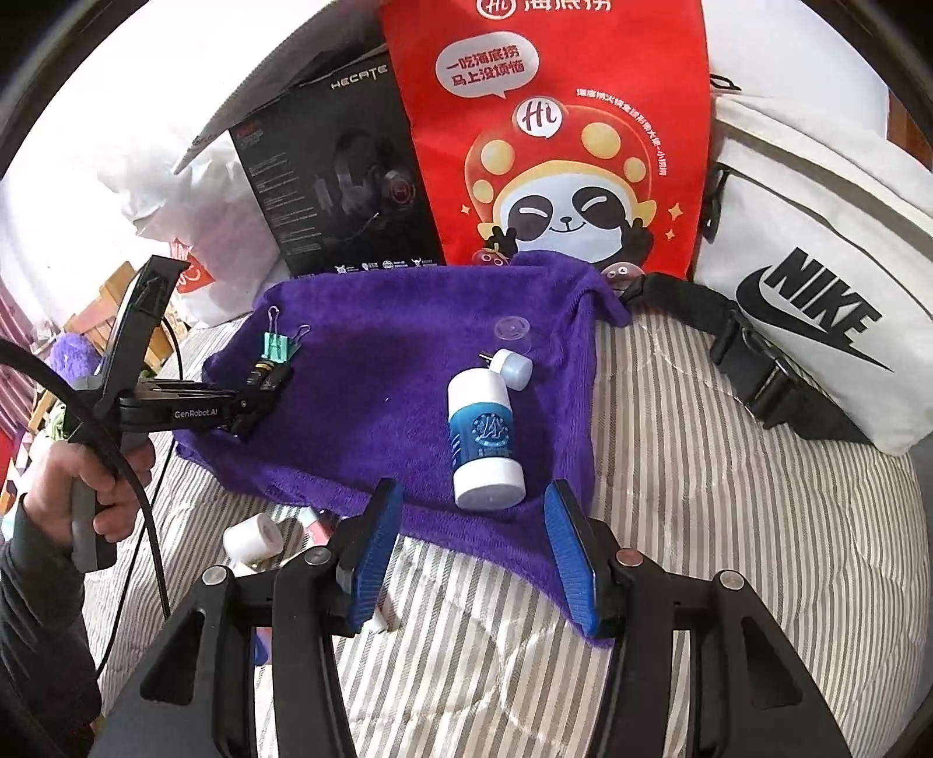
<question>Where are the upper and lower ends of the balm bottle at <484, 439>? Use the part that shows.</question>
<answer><475, 368> and <494, 510></answer>
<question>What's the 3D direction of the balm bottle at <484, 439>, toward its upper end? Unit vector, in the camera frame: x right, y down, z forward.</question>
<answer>[-0.09, -0.75, 0.65]</answer>
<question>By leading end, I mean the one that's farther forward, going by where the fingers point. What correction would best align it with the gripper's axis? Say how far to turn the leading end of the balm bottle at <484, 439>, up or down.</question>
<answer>Turn it down by 37°.</answer>
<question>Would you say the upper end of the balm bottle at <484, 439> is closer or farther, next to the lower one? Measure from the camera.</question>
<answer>Farther.</answer>
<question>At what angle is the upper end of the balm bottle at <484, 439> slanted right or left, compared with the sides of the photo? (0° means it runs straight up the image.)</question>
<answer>Left by 8°.</answer>
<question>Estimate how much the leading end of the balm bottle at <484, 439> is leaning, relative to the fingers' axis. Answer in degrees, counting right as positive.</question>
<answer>-7</answer>
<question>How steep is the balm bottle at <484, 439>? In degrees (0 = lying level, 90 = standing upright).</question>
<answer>2°.</answer>
